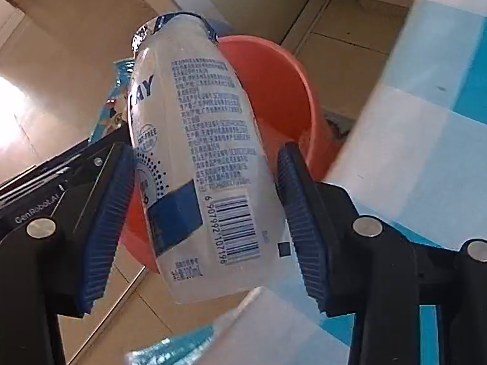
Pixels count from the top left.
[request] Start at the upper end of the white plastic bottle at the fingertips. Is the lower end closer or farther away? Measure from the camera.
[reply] Closer
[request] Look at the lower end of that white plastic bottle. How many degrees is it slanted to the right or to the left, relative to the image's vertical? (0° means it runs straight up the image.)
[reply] To the right by 12 degrees
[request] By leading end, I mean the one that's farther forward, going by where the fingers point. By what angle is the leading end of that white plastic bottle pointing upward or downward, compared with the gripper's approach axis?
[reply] Upward by 41 degrees
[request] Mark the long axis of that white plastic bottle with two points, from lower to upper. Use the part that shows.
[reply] (231, 294) and (169, 13)
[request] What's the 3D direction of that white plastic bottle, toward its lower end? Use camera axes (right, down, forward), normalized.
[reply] x=0.24, y=0.94, z=-0.24
